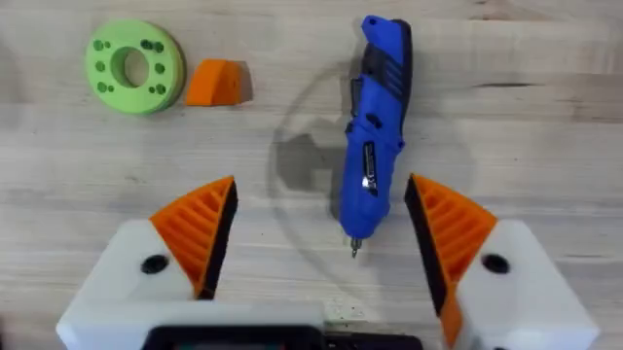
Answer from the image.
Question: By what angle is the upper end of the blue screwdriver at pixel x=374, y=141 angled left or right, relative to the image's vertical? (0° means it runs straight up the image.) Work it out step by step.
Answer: Ends: upper x=396, y=18; lower x=353, y=257
Result: 10° right

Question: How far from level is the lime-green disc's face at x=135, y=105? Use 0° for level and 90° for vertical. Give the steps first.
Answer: Normal (right, down, forward): [-0.06, 0.21, -0.98]
Up: [-0.06, 0.21, -0.97]
Result: 0°

